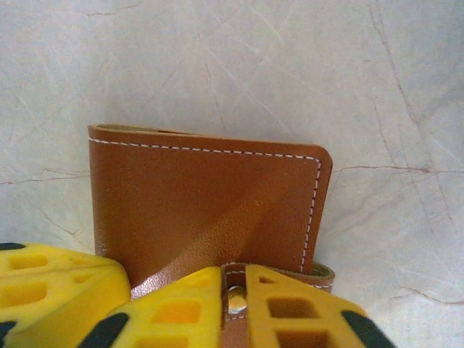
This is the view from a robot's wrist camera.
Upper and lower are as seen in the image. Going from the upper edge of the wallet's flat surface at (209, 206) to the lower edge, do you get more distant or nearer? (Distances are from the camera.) more distant
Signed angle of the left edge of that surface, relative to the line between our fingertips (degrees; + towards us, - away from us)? -2
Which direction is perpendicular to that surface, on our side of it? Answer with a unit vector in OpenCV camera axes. (-0.03, 0.28, -0.96)
